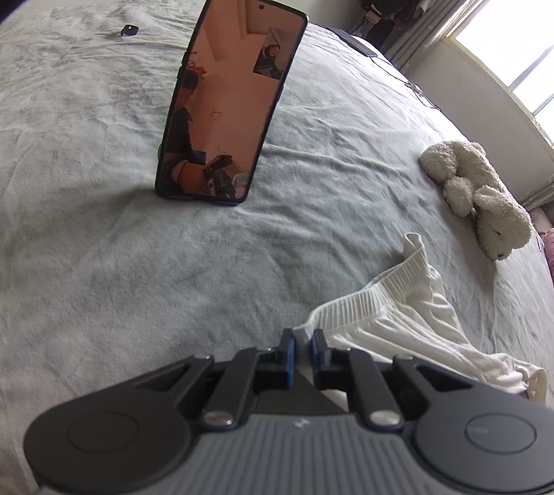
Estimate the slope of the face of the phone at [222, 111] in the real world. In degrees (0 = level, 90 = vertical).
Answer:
63°
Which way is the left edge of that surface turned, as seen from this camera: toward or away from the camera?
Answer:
Toward the camera
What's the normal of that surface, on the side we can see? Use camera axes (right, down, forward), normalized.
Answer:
x=0.34, y=0.53, z=-0.78
